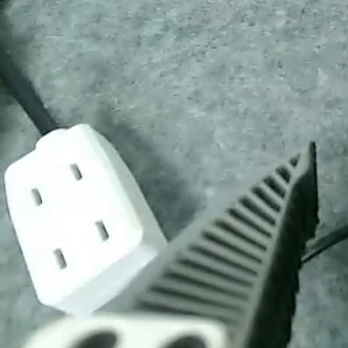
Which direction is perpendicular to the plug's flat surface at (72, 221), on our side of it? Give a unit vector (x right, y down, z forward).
(-0.37, -0.40, -0.84)
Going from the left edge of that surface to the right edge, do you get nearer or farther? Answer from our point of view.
nearer
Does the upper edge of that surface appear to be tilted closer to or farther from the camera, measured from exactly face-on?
farther from the camera
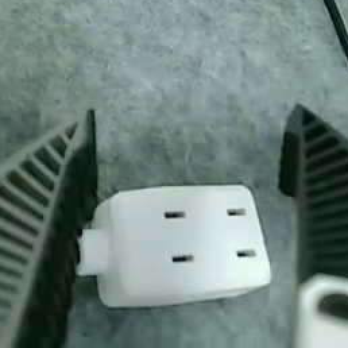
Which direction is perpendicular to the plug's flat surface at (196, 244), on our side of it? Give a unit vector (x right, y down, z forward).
(0.49, -0.32, -0.81)
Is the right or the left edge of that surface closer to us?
the left edge
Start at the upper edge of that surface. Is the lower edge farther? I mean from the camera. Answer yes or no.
no
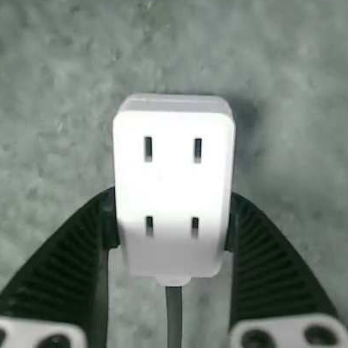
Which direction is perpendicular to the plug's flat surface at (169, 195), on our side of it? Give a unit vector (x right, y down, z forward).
(-0.06, 0.48, -0.87)
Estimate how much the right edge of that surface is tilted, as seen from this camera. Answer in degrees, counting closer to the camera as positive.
4
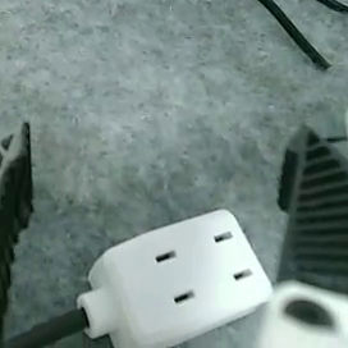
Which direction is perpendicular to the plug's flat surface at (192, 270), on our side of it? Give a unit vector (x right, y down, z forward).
(0.35, -0.44, -0.82)
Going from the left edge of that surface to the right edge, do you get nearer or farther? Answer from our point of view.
farther
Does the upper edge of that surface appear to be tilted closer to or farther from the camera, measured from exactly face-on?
farther from the camera
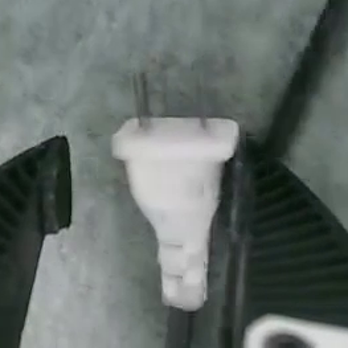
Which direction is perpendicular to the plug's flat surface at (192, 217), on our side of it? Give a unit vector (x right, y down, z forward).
(-0.02, 0.48, -0.88)
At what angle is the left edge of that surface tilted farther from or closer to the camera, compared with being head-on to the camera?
0°
